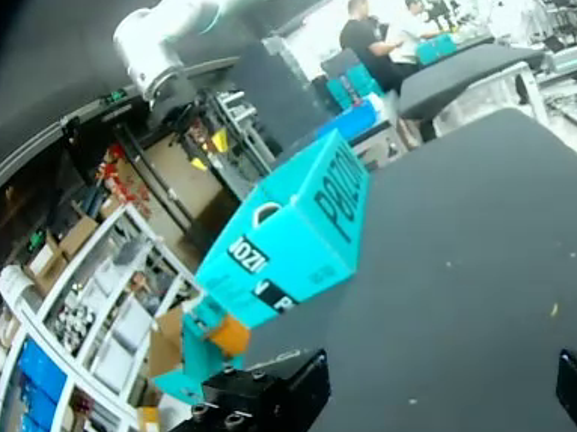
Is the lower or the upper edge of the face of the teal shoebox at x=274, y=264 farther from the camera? the lower edge
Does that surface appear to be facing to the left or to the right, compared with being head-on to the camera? to the left
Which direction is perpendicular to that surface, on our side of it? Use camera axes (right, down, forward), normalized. (-0.27, 0.51, -0.82)
